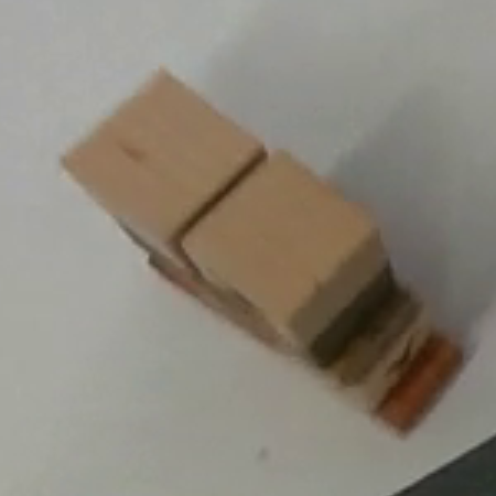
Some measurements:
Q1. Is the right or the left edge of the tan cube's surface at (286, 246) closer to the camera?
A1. the right edge

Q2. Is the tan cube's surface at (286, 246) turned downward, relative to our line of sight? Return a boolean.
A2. false

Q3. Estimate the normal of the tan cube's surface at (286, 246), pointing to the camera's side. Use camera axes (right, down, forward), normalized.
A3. x=-0.17, y=-0.24, z=-0.95

